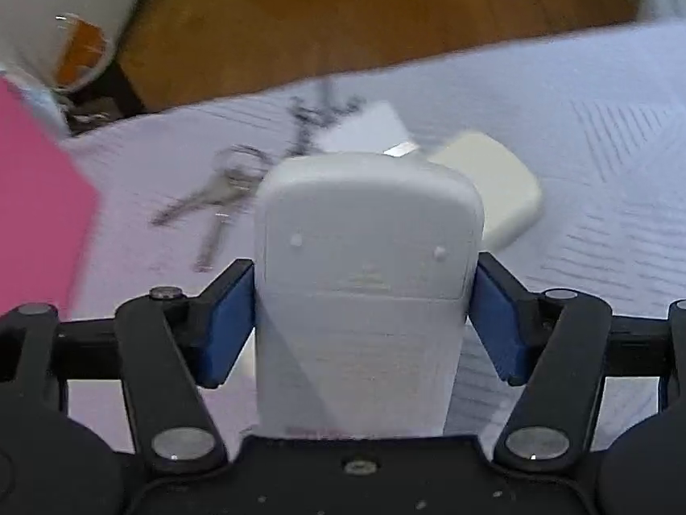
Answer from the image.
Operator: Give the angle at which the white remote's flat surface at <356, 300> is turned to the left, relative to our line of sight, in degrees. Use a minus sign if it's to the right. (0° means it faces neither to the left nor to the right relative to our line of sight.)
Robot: 2
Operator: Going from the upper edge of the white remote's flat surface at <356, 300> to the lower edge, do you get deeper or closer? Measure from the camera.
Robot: Deeper.
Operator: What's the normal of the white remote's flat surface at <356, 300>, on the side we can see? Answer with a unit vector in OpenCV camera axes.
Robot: x=-0.05, y=0.39, z=-0.92
